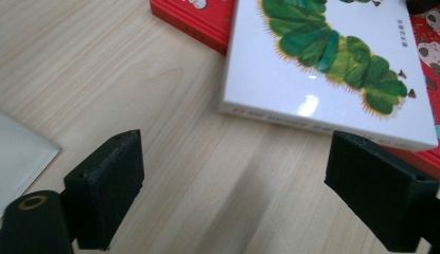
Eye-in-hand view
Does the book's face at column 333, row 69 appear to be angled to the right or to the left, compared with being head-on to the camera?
To the right.
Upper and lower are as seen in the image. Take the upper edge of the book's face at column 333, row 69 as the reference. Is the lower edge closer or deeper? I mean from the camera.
Closer.
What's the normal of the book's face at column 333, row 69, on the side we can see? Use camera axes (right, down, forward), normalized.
[0.15, -0.33, -0.93]
